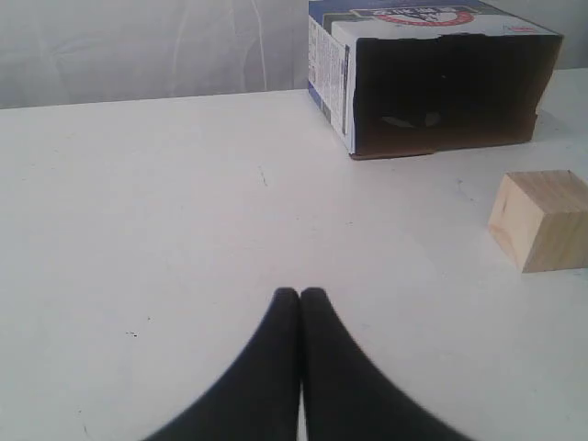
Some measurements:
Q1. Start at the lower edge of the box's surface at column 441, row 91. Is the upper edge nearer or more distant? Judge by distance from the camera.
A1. Nearer.

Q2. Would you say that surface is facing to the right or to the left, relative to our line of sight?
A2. Right.

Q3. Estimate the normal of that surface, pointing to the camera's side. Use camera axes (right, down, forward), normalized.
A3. [0.21, 0.61, -0.76]

